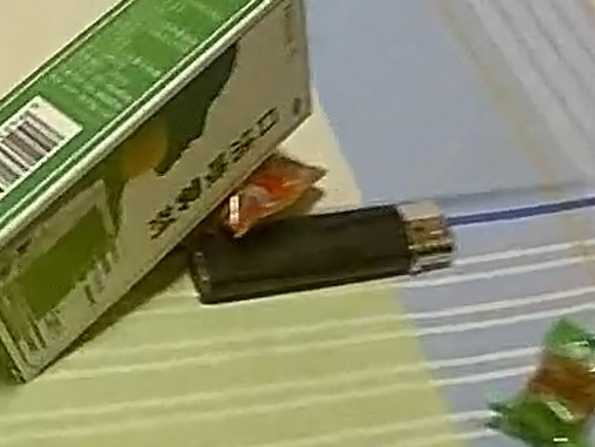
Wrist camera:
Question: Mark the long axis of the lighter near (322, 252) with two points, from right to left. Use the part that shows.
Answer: (454, 229) and (189, 274)

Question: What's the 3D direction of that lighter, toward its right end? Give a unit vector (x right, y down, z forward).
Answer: (0.90, -0.14, 0.41)

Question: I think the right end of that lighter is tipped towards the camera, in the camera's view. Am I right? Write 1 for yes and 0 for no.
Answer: 0

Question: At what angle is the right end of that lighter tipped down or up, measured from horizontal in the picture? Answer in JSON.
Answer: {"direction": "up", "degrees": 10}

